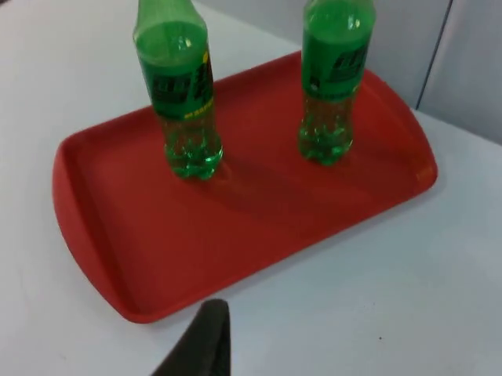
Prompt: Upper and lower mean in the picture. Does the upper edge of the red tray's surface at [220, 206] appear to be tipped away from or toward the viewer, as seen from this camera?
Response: Away from the viewer.

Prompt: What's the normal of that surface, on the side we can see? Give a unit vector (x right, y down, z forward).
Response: x=-0.04, y=-0.60, z=-0.80

